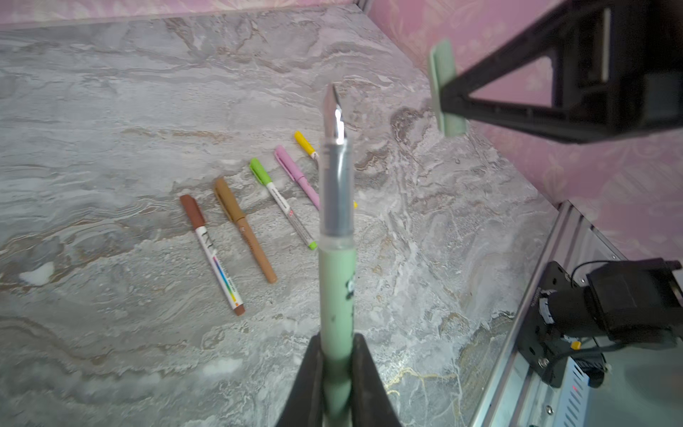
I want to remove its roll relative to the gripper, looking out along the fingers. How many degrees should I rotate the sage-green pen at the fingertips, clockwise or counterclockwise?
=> 0°.
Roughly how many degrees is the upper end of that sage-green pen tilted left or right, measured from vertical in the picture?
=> 0°.
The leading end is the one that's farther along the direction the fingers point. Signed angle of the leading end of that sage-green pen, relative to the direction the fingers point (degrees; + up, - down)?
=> 74
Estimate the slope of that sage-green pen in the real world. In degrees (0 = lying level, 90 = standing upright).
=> 37°.
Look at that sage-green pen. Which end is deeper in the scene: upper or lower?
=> Lower.
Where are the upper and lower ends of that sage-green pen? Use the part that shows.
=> (x=335, y=84) and (x=338, y=425)
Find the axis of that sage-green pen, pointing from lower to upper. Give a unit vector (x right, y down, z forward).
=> (0.00, -0.98, -0.20)
